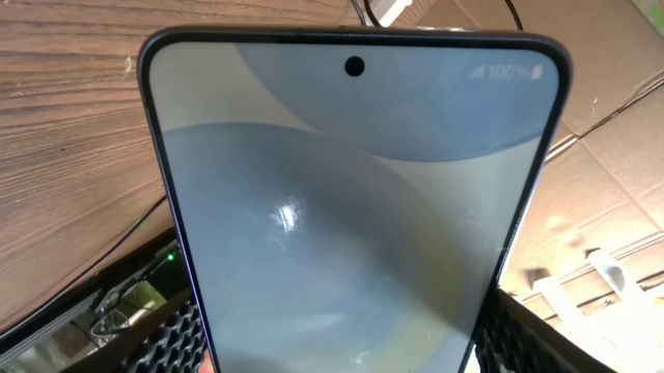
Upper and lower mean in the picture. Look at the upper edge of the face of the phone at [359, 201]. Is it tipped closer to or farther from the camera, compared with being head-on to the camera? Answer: Closer.
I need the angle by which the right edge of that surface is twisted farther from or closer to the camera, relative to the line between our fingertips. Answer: Closer by 1°.
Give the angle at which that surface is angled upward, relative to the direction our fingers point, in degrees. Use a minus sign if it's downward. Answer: -1
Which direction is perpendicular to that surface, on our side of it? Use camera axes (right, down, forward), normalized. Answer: [-0.02, 0.46, -0.89]
